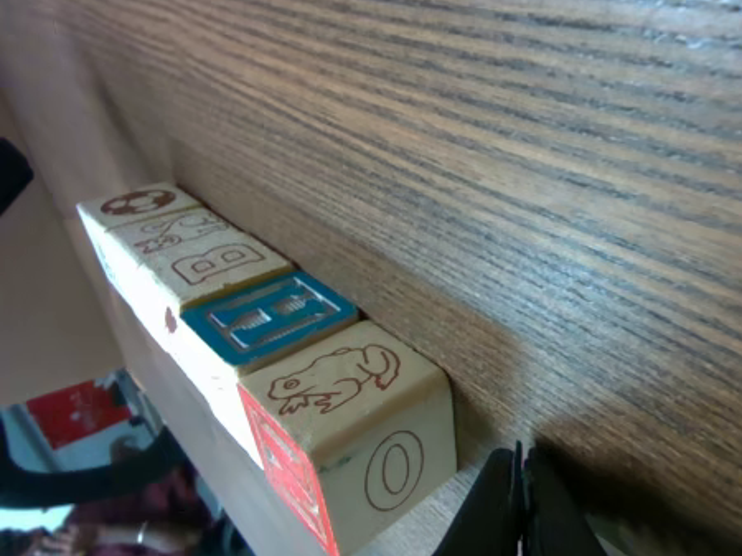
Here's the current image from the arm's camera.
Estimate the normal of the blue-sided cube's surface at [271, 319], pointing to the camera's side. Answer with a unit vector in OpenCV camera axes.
x=-0.13, y=-0.86, z=-0.49

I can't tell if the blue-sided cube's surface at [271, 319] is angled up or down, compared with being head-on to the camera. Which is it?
up

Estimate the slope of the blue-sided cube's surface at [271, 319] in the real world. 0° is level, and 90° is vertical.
89°

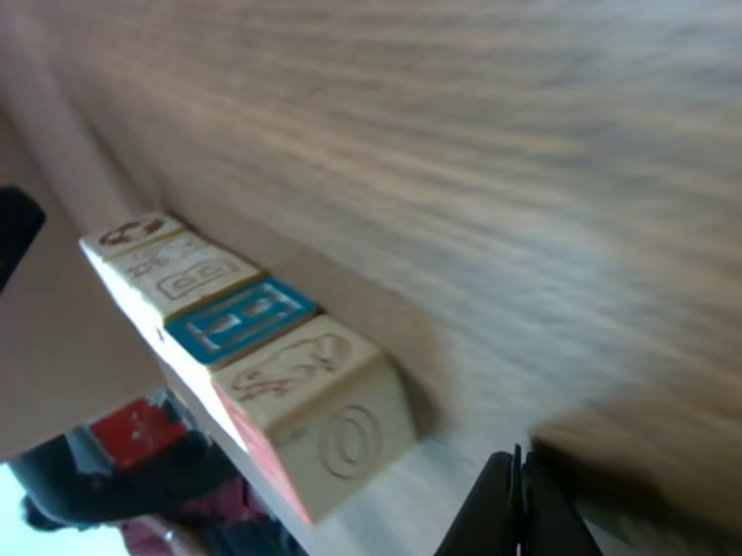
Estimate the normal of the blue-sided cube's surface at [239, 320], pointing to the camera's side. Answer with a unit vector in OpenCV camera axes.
x=-0.26, y=-0.84, z=-0.47

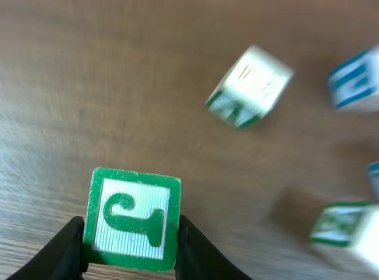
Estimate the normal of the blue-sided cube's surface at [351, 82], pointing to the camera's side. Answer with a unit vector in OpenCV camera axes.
x=-0.96, y=-0.01, z=-0.27

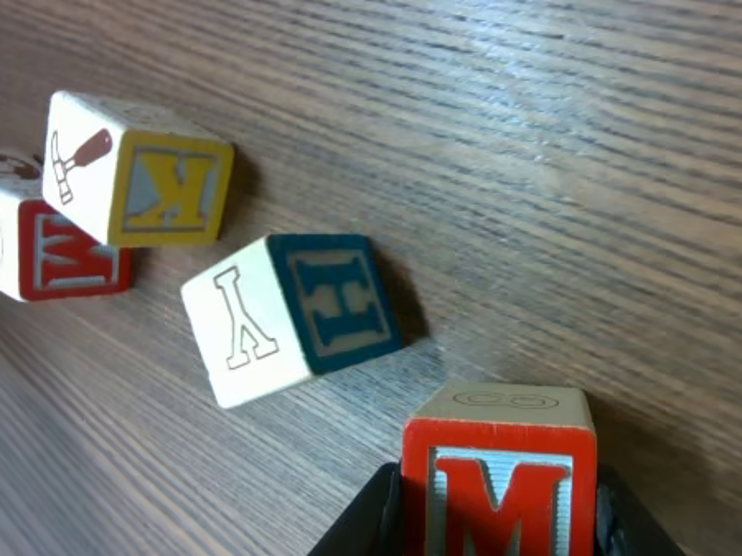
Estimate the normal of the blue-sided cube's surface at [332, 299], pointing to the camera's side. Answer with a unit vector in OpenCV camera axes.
x=0.68, y=-0.31, z=-0.67

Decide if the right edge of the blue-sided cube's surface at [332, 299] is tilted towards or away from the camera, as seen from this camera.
away from the camera

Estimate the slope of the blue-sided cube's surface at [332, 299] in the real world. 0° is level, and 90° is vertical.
88°

